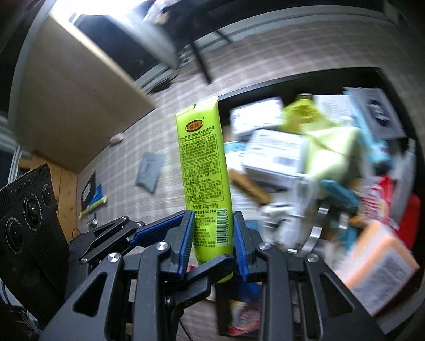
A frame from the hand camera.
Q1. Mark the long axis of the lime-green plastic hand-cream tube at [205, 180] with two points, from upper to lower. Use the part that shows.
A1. [196, 98] and [216, 262]

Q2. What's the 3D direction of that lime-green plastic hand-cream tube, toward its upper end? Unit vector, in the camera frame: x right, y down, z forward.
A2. (-0.12, -0.99, 0.08)

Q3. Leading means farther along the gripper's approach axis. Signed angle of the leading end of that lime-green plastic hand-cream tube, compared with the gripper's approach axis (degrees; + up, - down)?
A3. 71

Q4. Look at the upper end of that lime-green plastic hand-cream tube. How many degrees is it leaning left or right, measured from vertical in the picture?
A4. Left by 7°.

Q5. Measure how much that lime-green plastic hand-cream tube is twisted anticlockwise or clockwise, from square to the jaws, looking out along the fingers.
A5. Anticlockwise by 7°.

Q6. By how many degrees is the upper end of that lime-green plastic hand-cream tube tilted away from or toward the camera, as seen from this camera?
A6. Away from the camera by 2°.

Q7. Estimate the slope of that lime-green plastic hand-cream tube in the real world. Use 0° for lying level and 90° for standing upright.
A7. 11°.

